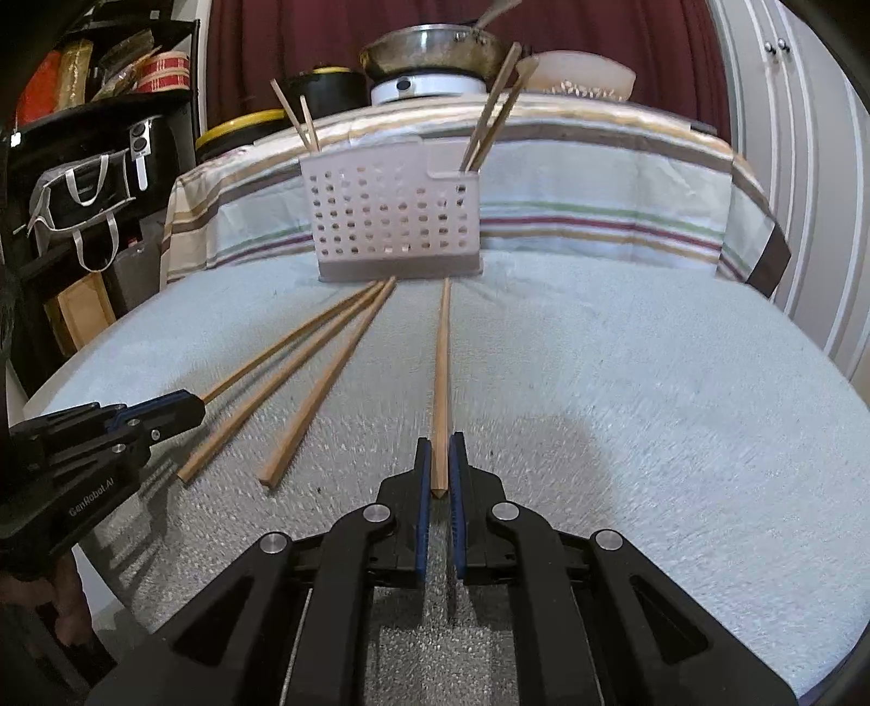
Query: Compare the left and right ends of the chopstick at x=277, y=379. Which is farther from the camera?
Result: The right end
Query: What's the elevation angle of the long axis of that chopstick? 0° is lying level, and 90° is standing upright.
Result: 0°
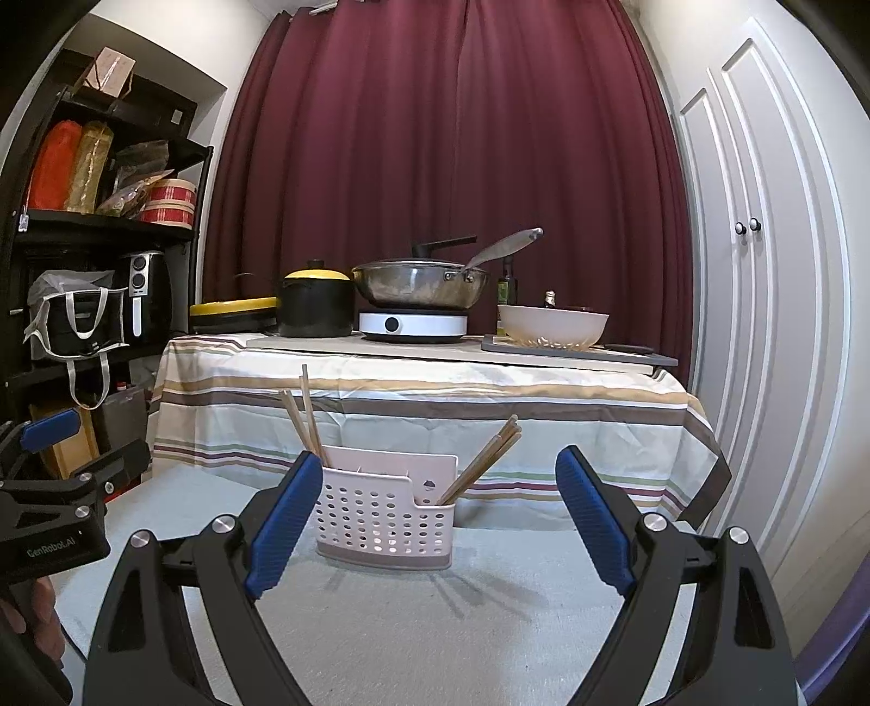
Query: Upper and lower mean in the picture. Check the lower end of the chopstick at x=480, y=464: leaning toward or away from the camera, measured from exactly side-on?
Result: Away from the camera
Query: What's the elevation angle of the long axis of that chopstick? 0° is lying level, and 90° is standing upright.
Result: 56°
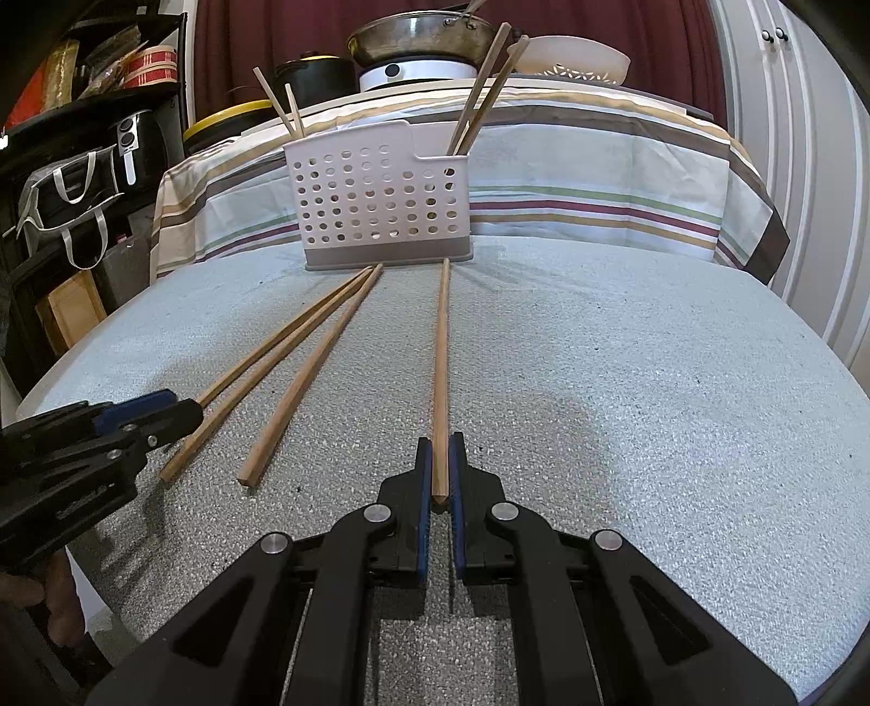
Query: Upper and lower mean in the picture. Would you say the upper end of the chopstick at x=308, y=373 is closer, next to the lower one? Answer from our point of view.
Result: No
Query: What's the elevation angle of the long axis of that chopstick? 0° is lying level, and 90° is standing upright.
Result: 1°
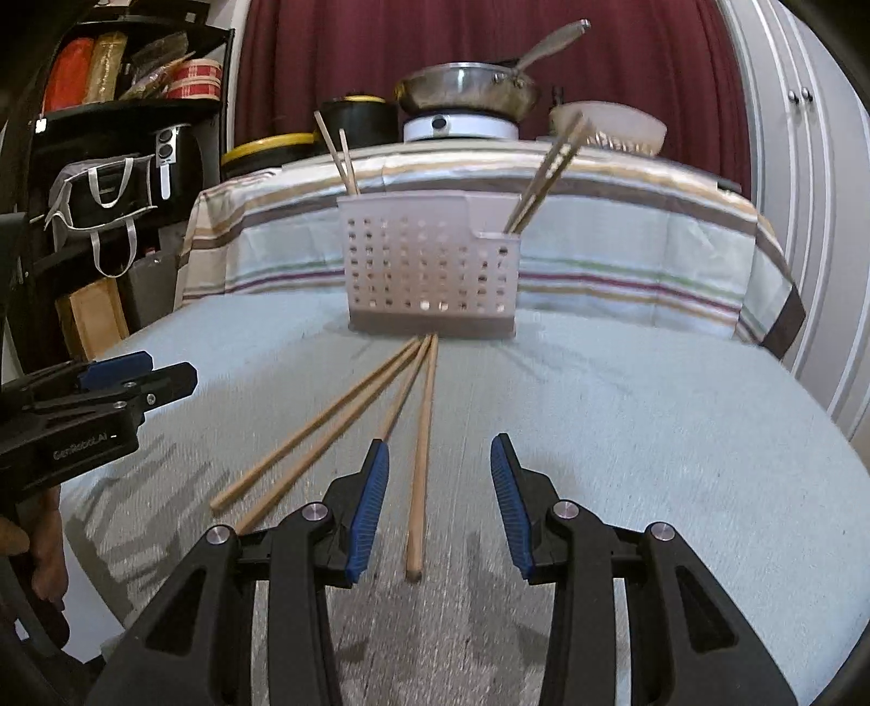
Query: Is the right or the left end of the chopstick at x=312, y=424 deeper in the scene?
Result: The right end
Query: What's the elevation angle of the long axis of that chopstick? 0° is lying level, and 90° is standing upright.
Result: 1°
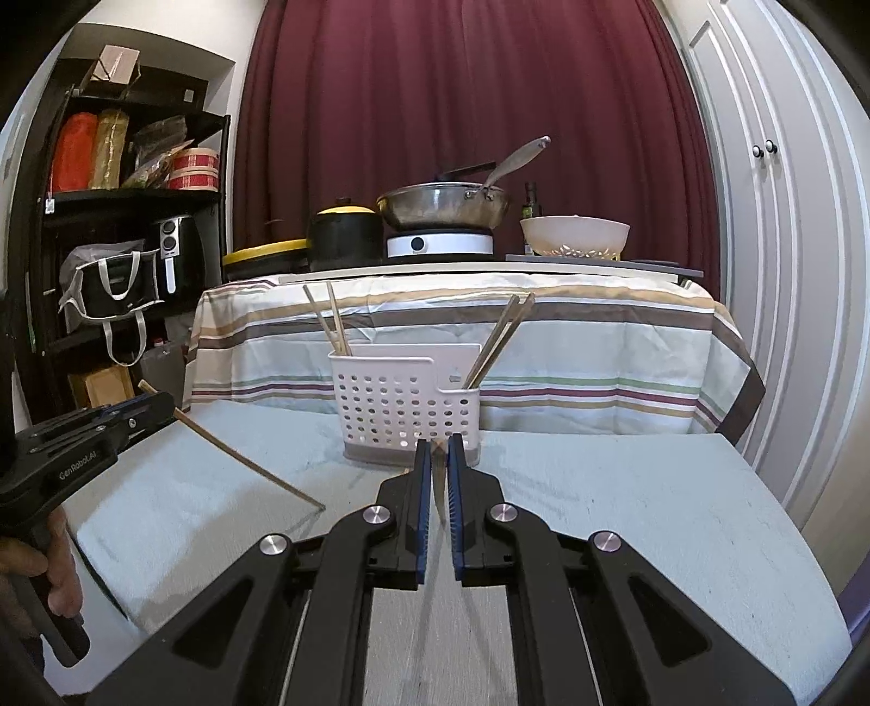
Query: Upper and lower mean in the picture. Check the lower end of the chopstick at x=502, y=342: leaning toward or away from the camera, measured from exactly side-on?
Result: Away from the camera
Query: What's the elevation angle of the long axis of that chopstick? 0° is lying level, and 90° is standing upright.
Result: 54°
